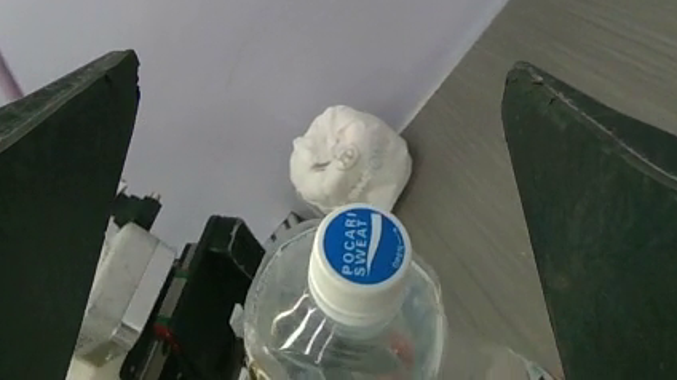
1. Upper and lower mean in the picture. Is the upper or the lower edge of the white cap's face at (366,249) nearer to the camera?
lower
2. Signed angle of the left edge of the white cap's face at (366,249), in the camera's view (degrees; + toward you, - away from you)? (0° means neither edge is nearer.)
7
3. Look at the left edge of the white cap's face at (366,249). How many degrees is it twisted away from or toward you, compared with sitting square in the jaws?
toward by 3°
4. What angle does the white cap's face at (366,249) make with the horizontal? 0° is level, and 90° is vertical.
50°
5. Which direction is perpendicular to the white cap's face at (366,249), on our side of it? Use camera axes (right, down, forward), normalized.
[0.08, -0.41, -0.91]
